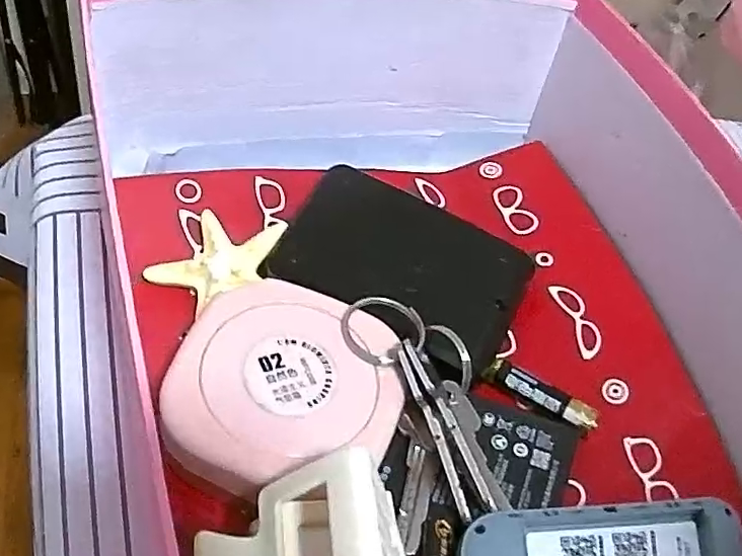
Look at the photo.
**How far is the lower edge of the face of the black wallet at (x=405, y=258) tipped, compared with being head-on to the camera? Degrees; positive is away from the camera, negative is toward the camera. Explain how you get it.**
Normal (right, down, forward): x=0.12, y=-0.60, z=-0.79
Result: -39

